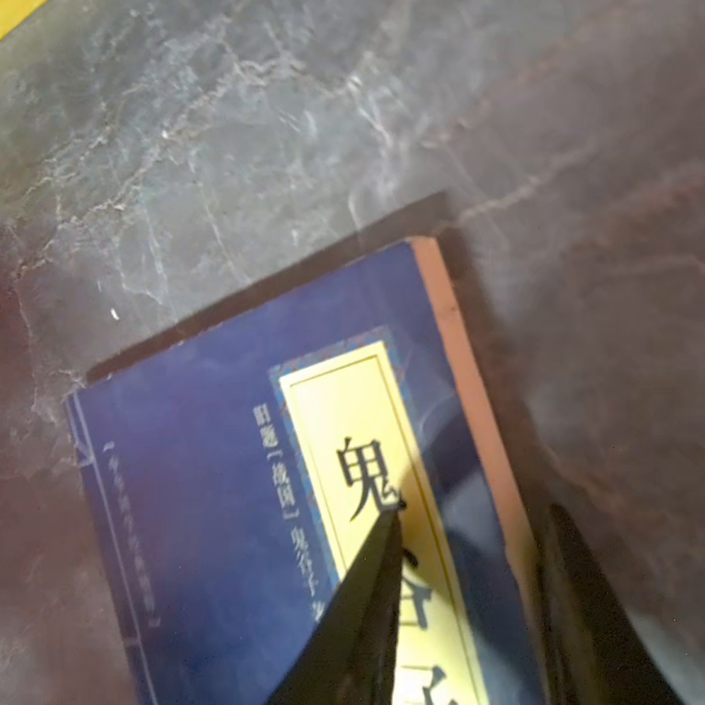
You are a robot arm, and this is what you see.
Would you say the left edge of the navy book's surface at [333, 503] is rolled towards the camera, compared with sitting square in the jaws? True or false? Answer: False
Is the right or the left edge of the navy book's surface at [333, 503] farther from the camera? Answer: Left
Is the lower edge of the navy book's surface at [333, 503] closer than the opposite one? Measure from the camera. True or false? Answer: False
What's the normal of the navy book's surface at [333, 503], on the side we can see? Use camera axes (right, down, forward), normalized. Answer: x=-0.59, y=0.19, z=-0.78
